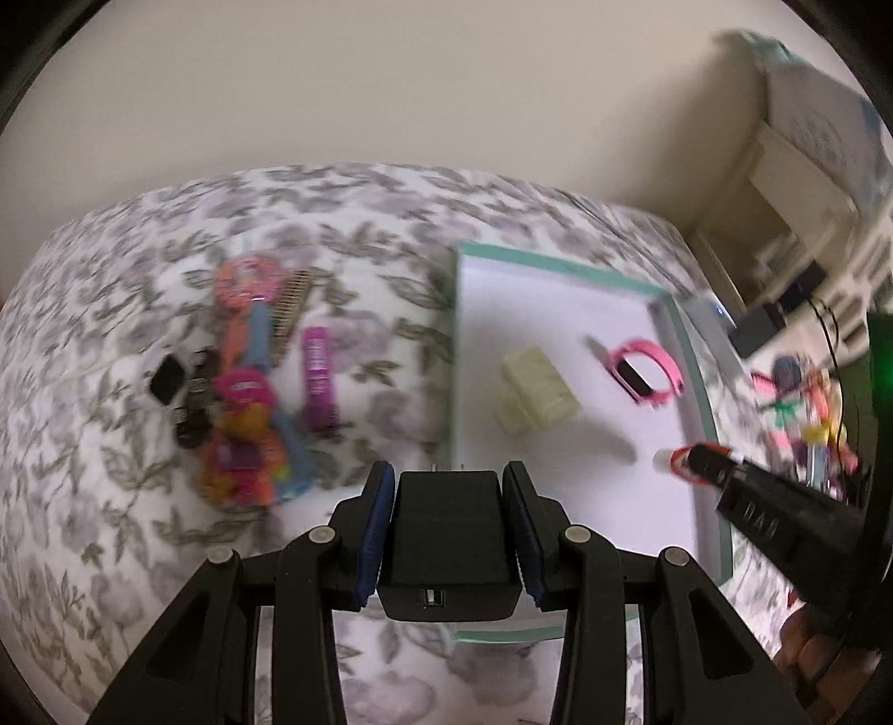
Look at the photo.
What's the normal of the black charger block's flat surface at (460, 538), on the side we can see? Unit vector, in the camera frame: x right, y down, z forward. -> (-0.01, -0.91, -0.41)
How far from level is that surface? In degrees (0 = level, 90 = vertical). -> 36 deg
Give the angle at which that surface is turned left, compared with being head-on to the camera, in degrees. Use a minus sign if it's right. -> -2
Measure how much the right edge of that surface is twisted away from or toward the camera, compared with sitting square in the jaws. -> Toward by 1 deg
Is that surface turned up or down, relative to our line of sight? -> Up
